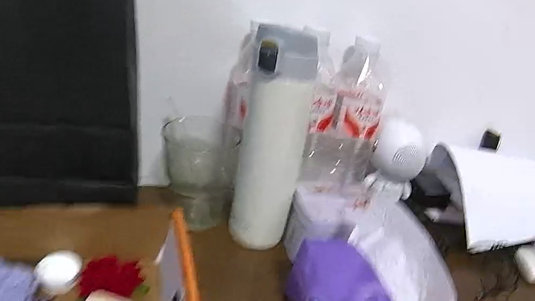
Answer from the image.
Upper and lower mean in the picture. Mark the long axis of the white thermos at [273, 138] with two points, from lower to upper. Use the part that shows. [254, 250] and [283, 25]
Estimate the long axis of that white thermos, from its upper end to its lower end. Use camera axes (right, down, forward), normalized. (-0.13, 0.88, 0.45)
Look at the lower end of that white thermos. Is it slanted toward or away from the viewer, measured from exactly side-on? away from the viewer
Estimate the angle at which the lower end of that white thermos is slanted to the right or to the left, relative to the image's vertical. 7 deg to the left
